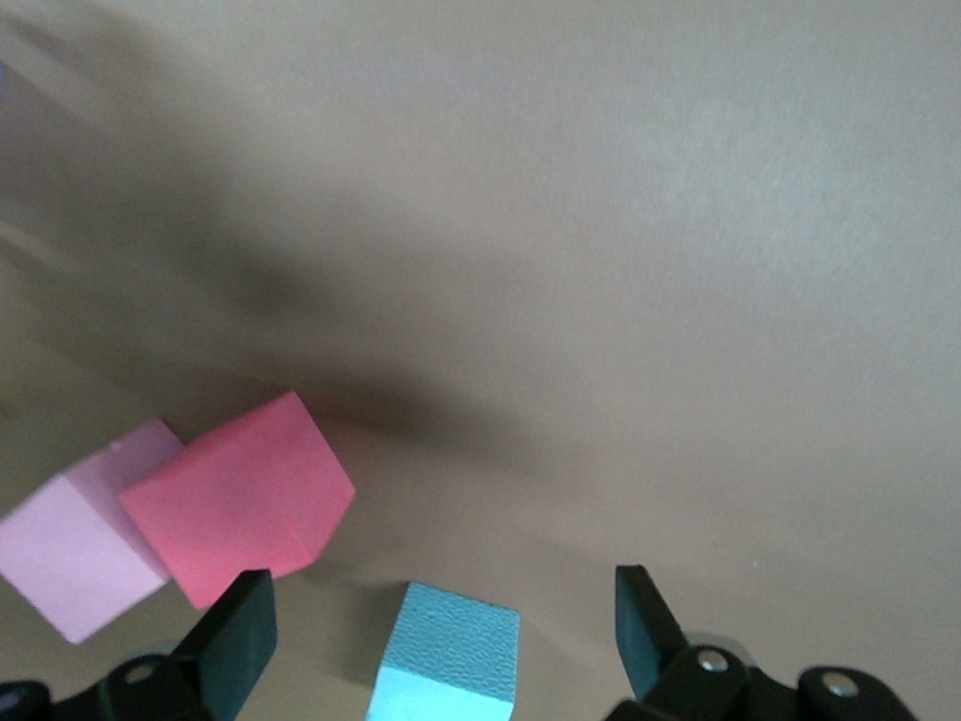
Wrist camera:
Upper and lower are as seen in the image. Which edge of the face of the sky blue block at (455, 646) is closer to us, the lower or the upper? lower
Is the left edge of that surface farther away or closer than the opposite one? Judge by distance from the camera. closer
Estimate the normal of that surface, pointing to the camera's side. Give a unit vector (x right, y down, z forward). (0.26, -0.93, -0.27)
